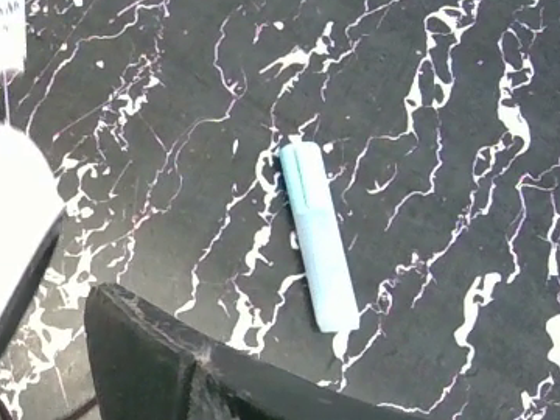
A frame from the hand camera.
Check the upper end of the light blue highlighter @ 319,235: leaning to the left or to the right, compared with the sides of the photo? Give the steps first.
Ends: upper 297,141; lower 341,331
Result: left
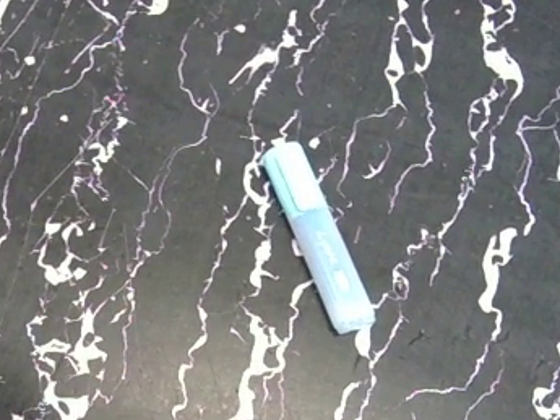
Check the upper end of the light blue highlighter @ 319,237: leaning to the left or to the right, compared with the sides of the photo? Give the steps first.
Ends: upper 280,143; lower 358,330
Result: left
